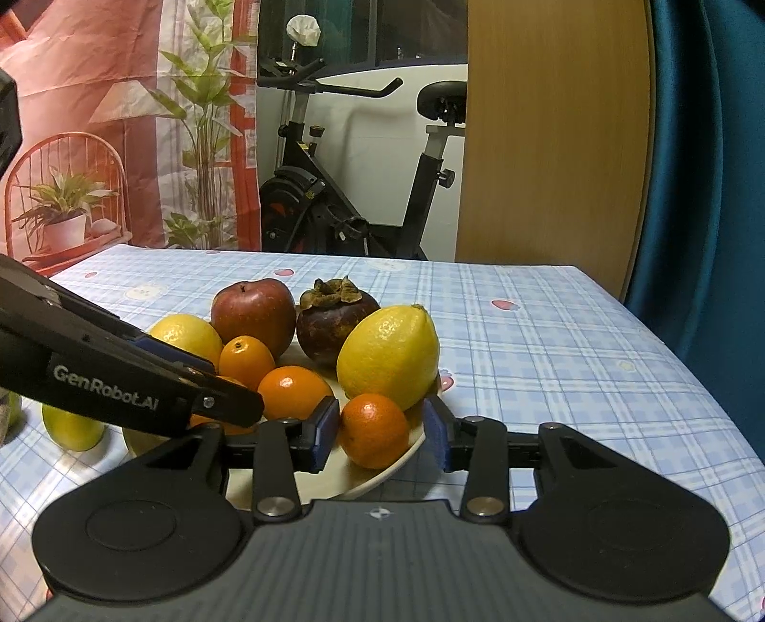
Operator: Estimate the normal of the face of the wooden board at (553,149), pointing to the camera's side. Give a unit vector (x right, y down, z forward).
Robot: [-0.60, 0.35, -0.72]
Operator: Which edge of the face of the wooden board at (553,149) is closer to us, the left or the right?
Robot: the right edge
